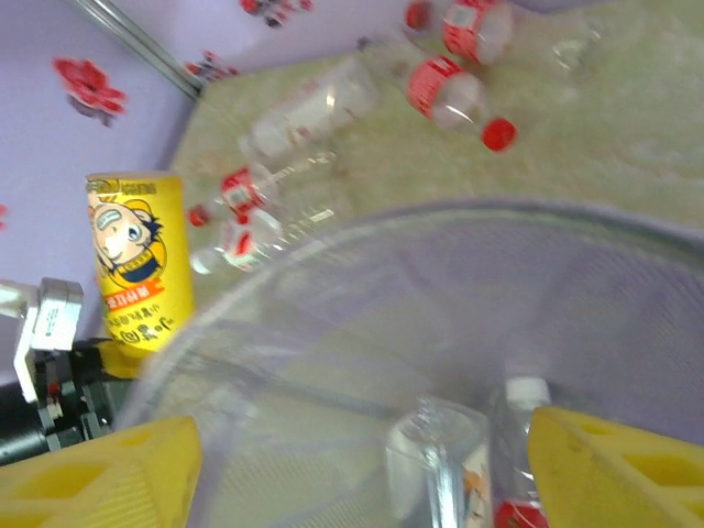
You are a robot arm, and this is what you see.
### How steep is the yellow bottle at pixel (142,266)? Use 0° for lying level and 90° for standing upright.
31°.

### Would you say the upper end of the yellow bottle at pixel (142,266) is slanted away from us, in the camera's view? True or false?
False.

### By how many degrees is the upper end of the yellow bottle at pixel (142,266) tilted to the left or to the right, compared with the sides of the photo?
To the left by 5°.

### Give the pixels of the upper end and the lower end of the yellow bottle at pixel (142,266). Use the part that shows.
(135,173) and (149,358)

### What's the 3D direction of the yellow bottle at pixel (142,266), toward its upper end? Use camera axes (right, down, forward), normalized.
x=0.05, y=-0.97, z=-0.26

